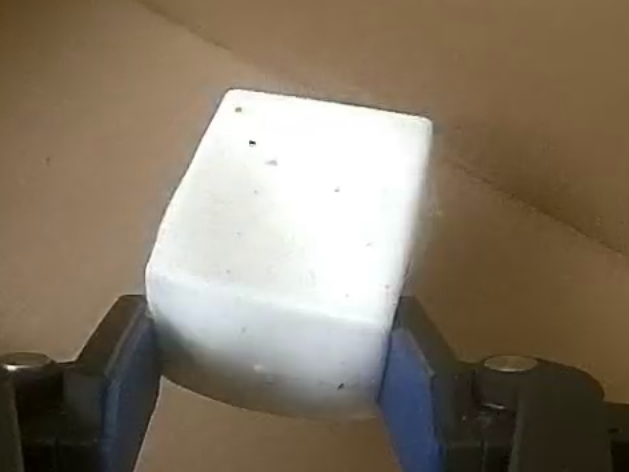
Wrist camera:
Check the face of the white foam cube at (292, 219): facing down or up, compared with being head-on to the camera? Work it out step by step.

Normal (right, down, forward): x=0.00, y=-0.66, z=-0.75
Result: Up.

